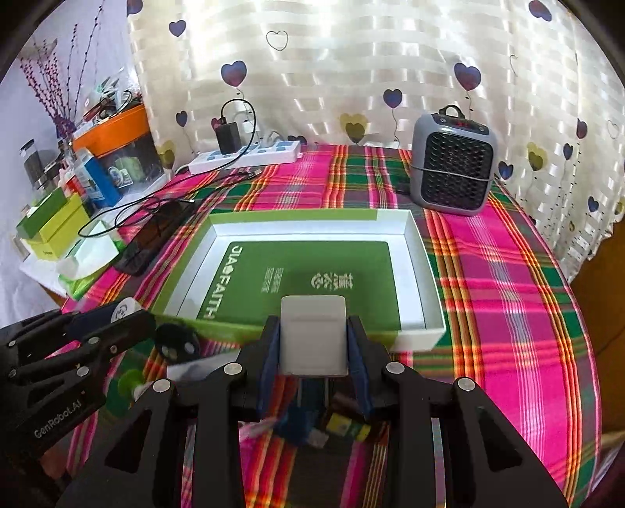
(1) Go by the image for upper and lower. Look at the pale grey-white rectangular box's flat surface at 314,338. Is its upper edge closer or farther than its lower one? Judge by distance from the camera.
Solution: farther
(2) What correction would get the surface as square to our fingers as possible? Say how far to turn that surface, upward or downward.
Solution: turn it 45° down
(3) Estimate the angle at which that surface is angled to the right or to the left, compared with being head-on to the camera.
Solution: 3° left
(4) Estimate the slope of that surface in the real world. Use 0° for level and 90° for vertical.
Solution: 14°
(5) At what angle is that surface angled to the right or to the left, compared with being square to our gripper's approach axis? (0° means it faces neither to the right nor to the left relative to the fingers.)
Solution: 5° left
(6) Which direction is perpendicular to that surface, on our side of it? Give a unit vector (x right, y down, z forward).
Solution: (-0.06, -0.53, -0.85)
